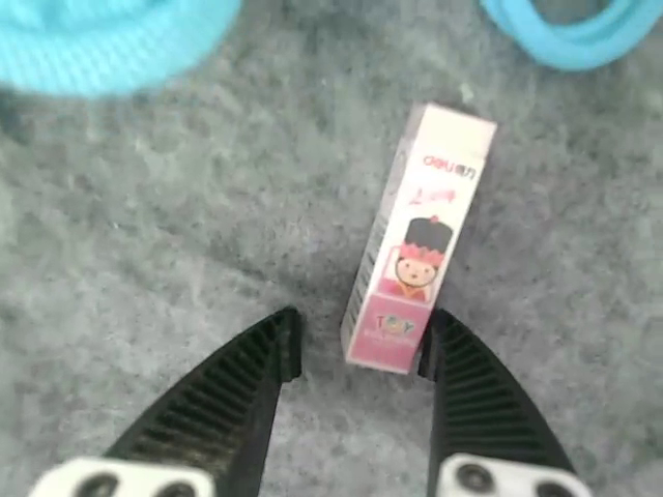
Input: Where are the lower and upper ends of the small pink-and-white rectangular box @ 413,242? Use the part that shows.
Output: 376,372 and 452,108
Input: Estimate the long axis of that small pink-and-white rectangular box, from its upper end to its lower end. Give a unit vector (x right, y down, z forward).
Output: (-0.24, 0.95, 0.21)
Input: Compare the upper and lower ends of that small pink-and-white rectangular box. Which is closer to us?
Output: The upper end.
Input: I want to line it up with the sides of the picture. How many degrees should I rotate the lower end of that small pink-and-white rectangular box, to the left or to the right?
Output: Turn it 16 degrees to the right.
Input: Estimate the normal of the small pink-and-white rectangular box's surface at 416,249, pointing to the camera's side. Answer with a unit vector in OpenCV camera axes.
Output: (0.02, 0.23, -0.97)
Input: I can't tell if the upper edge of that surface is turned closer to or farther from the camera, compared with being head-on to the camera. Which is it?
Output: Closer to the camera.
